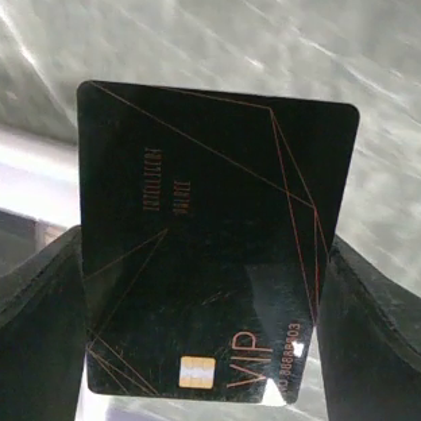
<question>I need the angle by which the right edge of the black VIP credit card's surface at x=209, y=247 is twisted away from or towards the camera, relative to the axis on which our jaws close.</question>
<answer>towards the camera by 1°</answer>
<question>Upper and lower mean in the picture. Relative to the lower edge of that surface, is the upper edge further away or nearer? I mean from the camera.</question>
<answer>nearer</answer>
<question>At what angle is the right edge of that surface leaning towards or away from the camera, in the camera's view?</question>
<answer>towards the camera by 4°</answer>
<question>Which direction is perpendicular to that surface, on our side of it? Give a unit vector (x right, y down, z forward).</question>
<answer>(-0.06, 0.53, -0.85)</answer>
